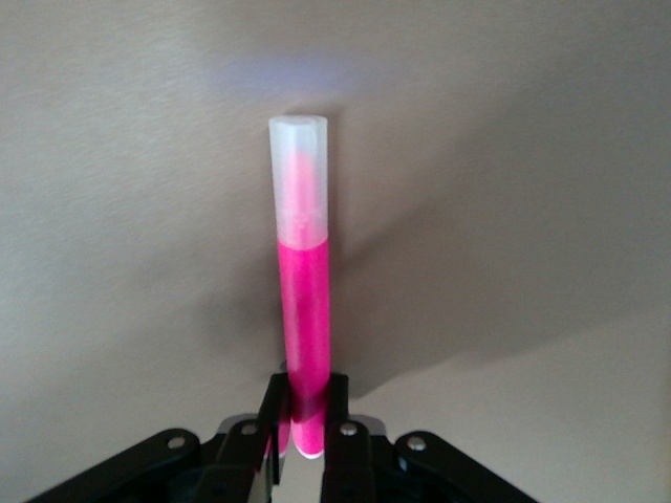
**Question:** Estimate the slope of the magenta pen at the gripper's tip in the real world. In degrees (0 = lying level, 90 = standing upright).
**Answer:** 3 degrees.

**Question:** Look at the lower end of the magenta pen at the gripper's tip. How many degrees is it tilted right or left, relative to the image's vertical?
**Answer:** 2 degrees right.

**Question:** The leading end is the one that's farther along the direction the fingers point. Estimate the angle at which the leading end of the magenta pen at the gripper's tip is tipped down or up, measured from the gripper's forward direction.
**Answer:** 73 degrees down.

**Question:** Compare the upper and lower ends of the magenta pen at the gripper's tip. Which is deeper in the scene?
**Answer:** Lower.

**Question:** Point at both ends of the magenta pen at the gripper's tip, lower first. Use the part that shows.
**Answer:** (309, 458) and (300, 115)

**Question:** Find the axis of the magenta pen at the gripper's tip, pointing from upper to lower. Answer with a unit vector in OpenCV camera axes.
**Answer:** x=-0.01, y=0.92, z=0.40

